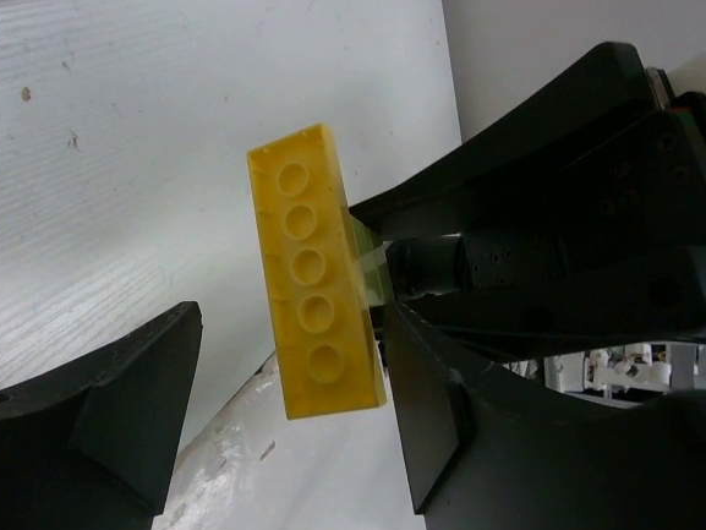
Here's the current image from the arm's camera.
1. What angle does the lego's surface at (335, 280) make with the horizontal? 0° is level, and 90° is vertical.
79°.
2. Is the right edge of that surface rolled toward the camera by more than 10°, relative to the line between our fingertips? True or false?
True.
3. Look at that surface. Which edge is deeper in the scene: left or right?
Left.
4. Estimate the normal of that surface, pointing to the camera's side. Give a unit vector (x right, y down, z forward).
x=-0.32, y=-0.16, z=-0.93
